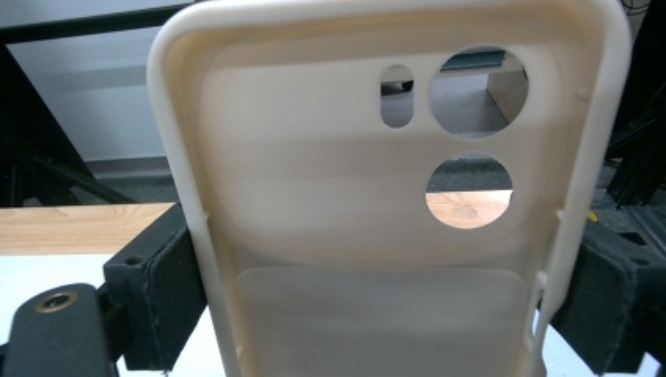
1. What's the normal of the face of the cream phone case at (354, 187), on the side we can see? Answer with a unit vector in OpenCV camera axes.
[-0.05, 0.42, -0.91]
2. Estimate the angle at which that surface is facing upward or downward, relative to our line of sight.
25 deg downward
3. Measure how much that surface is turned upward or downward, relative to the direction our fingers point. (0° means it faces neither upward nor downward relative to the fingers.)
7 deg downward
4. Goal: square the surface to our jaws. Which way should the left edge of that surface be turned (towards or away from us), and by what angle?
turn it 3 deg towards us
